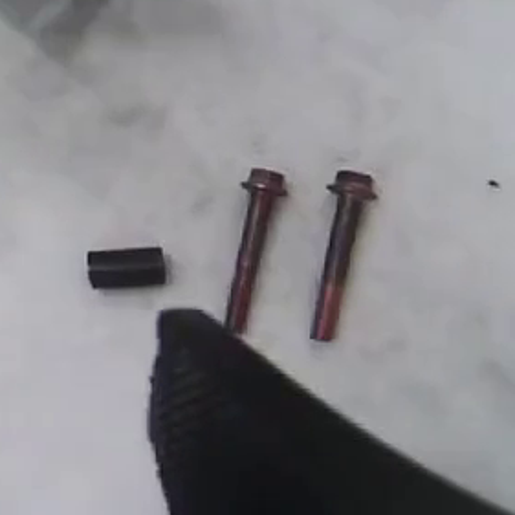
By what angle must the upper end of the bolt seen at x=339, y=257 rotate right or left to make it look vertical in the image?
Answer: turn it left by 12°
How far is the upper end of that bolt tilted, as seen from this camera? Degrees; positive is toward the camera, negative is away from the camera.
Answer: -1
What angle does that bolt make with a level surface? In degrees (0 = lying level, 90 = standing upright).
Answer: 7°
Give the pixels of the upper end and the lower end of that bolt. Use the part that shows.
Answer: x=358, y=173 and x=321, y=342
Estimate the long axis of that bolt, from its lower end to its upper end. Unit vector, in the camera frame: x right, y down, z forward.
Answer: (0.23, -0.97, -0.01)
